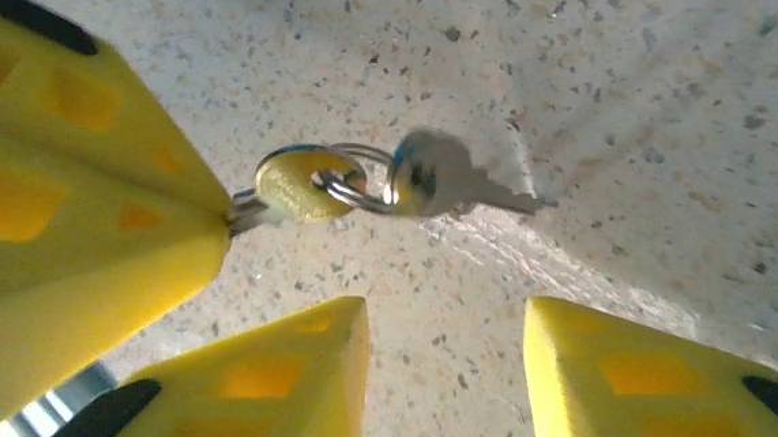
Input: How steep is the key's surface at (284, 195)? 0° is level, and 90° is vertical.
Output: 41°
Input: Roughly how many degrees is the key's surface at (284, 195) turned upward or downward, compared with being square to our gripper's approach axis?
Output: down by 8°
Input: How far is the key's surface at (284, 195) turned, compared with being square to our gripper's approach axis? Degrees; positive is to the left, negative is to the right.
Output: -4
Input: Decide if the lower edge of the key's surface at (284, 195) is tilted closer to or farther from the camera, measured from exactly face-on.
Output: farther
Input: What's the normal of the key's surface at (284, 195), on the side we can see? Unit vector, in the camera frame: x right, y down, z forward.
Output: x=0.00, y=0.69, z=-0.72
